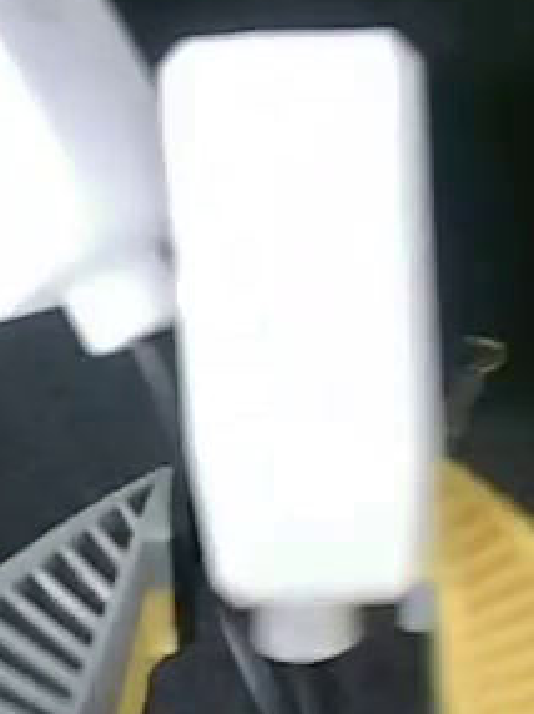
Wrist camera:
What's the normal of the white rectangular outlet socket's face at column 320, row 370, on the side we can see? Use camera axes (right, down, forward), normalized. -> [0.01, 0.26, -0.96]
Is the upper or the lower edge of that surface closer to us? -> upper
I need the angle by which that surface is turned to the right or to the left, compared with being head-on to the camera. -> 3° right
